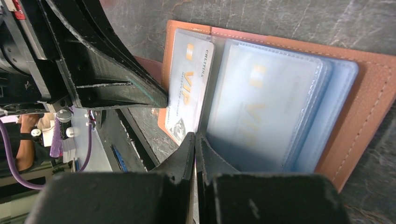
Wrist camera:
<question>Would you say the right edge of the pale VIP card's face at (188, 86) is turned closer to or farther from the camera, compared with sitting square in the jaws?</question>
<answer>Closer to the camera</answer>
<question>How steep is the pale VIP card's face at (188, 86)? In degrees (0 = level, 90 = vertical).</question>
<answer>3°</answer>
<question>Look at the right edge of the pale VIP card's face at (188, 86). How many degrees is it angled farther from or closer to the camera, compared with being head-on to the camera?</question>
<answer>57° closer to the camera</answer>
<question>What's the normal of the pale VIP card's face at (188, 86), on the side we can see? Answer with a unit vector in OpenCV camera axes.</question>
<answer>[-0.81, 0.07, -0.58]</answer>
